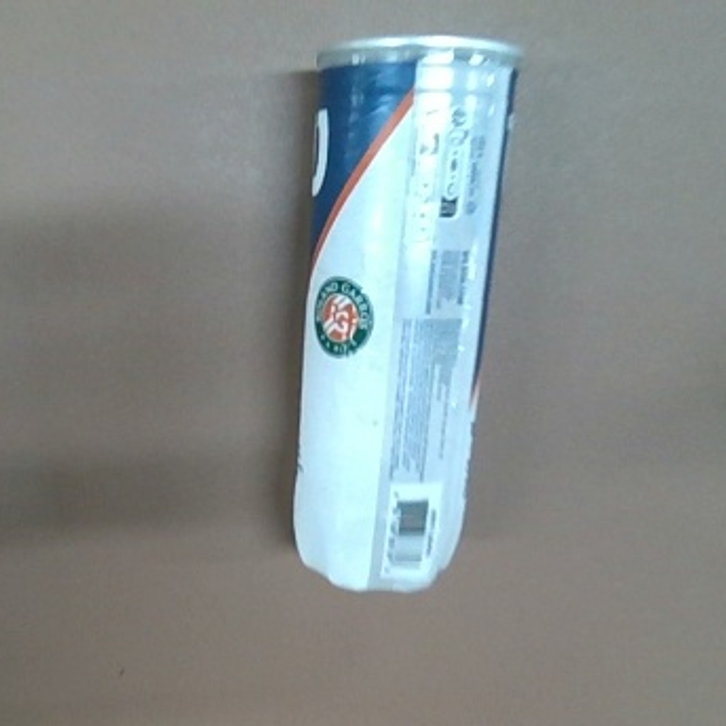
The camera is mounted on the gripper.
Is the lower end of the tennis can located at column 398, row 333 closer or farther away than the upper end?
farther away
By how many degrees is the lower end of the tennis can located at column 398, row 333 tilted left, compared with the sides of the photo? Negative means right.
5
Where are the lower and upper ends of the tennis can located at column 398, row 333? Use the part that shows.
column 375, row 593 and column 423, row 36
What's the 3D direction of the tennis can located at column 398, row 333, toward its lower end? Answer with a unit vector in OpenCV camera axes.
[-0.06, 0.98, 0.20]
